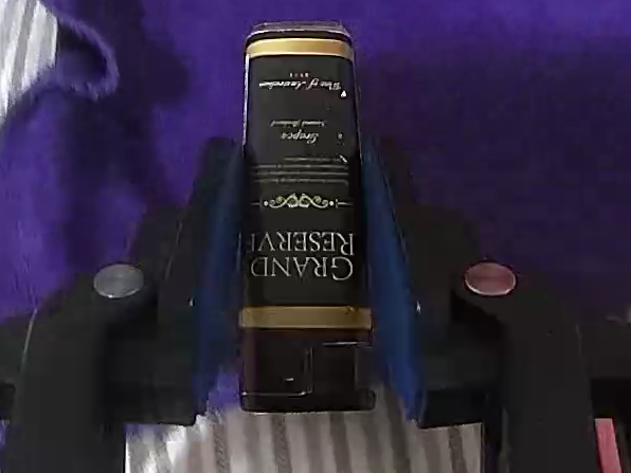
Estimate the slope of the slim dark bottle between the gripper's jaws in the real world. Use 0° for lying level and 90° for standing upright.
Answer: 5°
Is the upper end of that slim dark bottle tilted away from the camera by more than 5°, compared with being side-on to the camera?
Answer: Yes
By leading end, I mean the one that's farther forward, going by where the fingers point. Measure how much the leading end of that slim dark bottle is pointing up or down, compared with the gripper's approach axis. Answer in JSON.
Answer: {"direction": "up", "degrees": 40}
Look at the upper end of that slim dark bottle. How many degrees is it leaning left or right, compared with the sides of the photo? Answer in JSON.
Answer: {"direction": "left", "degrees": 1}
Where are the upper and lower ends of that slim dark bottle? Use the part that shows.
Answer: x=303, y=25 and x=308, y=411
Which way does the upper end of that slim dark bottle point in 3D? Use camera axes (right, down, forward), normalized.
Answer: (-0.02, -0.98, 0.22)
